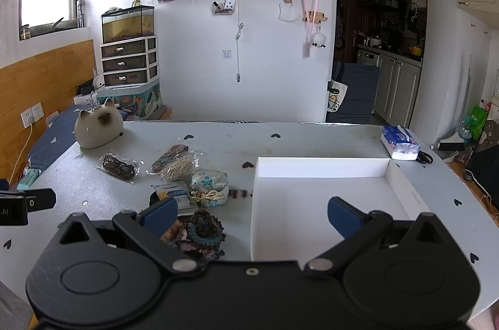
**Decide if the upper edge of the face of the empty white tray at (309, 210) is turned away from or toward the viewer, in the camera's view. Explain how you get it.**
Normal (right, down, forward): x=0.00, y=-0.82, z=-0.57
Result: Away

